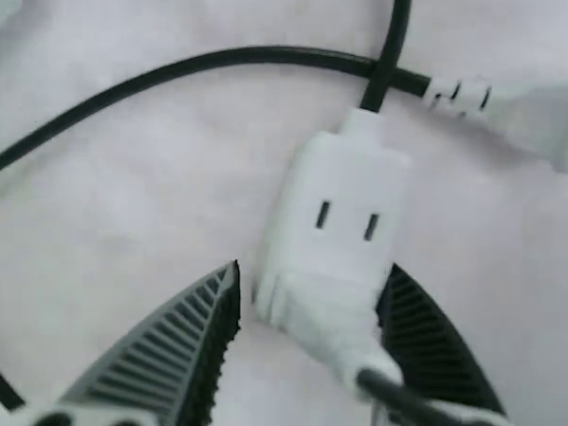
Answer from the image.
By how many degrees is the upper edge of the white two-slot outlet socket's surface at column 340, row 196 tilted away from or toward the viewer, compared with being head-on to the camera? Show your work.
Normal (right, down, forward): (0.02, 0.16, -0.99)
Result: 7° toward the viewer

